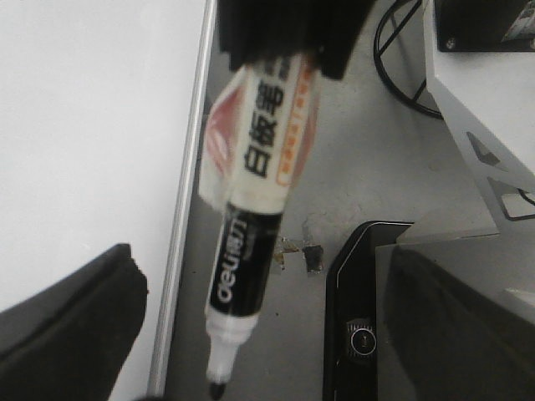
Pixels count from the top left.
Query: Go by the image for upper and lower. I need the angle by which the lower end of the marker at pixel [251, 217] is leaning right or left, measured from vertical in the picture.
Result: Left by 12°.
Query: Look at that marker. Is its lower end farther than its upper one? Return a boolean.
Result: True
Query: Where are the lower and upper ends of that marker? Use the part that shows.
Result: [212, 398] and [286, 51]
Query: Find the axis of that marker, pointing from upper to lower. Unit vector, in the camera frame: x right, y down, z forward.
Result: x=-0.21, y=0.95, z=0.24
